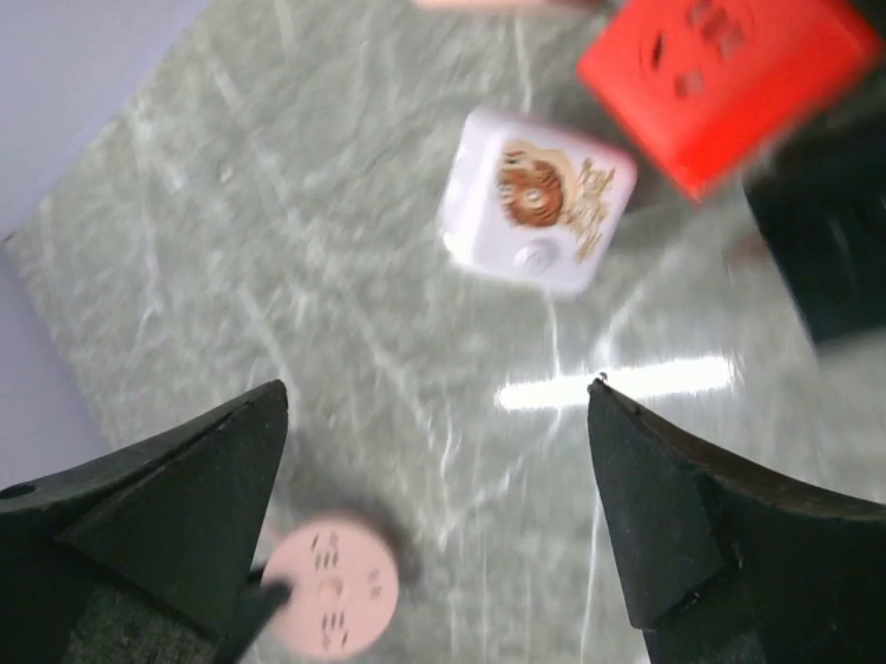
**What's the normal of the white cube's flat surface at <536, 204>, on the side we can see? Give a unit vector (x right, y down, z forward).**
(0.00, 0.44, -0.90)

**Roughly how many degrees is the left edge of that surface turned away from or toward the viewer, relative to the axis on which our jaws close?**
toward by 1°

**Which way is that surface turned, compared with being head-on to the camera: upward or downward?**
down

